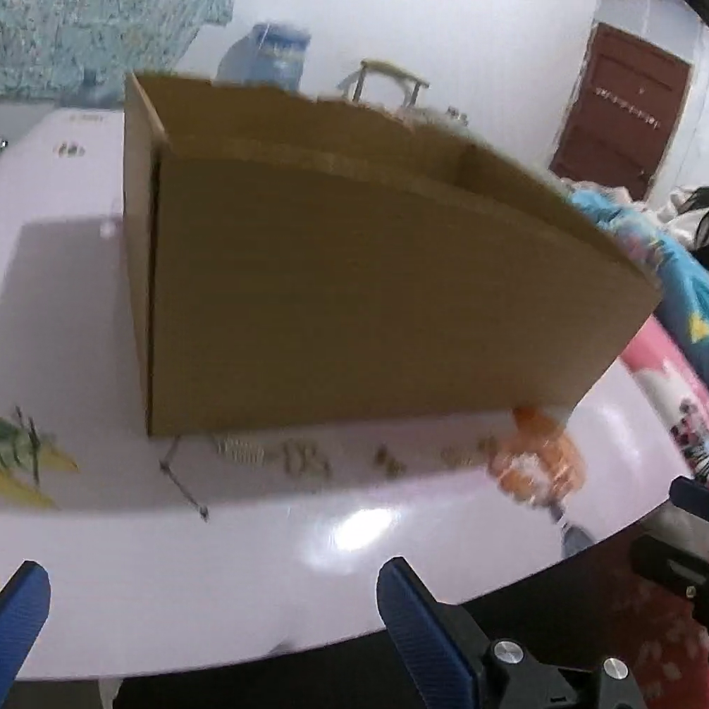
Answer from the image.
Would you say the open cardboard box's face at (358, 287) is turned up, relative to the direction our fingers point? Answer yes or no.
no
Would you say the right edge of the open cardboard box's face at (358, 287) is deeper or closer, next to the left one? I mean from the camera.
deeper
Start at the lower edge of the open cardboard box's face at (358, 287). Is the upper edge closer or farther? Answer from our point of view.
closer
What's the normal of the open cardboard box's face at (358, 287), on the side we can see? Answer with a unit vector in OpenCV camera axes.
x=0.40, y=0.68, z=-0.62
